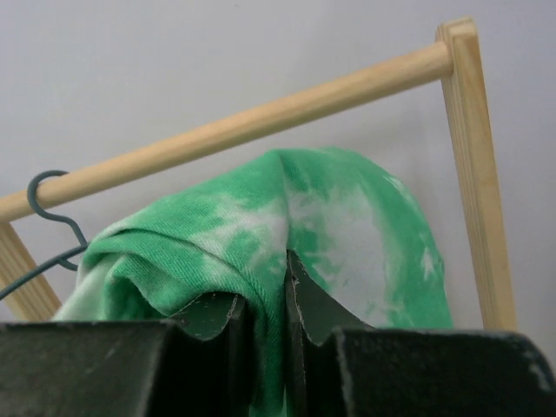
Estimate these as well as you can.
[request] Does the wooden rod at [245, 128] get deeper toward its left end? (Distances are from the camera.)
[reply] yes
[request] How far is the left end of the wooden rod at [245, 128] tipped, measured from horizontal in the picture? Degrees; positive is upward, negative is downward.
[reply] -19
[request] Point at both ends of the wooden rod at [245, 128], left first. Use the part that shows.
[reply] [38, 199] and [451, 59]
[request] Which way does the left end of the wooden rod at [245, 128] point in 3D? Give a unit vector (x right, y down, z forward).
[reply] x=-0.94, y=0.26, z=0.23
